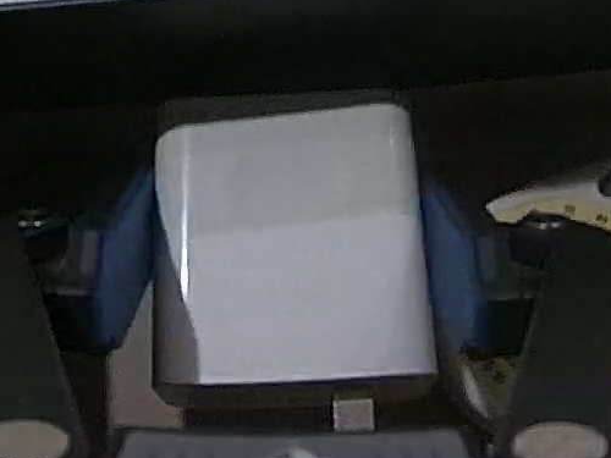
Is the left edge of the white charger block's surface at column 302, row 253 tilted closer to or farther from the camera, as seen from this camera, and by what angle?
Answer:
closer to the camera by 3 deg
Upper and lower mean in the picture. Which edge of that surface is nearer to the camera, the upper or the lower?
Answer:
the lower edge
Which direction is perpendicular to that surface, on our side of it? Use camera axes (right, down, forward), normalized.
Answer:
(0.05, -0.32, -0.94)
